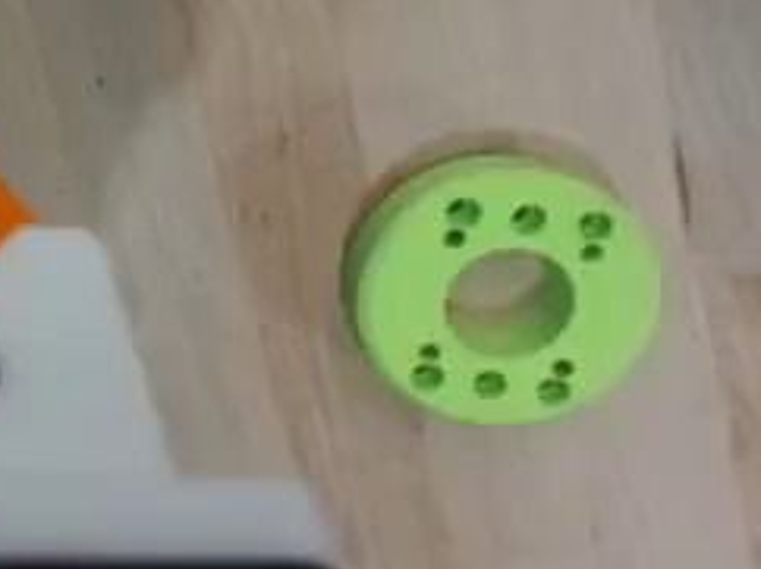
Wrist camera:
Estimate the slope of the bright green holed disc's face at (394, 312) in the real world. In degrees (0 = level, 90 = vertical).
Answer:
0 degrees
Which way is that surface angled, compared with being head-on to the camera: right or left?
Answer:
right
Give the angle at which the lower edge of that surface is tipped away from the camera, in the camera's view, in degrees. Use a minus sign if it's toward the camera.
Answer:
25
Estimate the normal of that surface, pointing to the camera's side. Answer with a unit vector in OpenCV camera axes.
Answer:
x=0.31, y=0.38, z=-0.87
